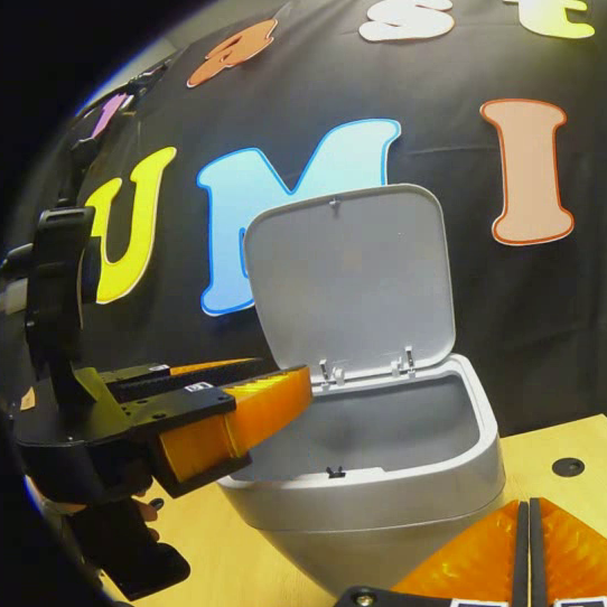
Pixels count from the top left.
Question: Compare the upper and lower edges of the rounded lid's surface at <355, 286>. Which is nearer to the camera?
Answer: The upper edge.

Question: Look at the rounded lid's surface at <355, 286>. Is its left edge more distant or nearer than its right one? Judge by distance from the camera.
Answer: More distant.

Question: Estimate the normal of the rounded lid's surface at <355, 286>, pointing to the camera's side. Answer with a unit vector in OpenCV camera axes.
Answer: x=-0.30, y=0.27, z=-0.91

